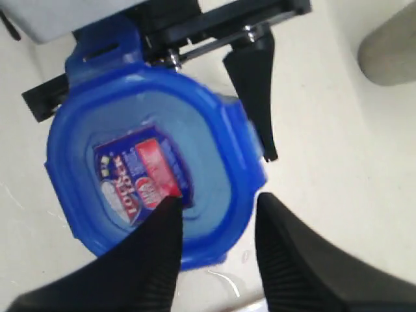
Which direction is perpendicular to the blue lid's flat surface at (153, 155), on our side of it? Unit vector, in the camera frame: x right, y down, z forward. x=-0.16, y=0.26, z=-0.95
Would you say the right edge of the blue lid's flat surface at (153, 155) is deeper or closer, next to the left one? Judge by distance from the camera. Closer.
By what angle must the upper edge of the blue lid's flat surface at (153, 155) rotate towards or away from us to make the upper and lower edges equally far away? Turn it 16 degrees away from us.
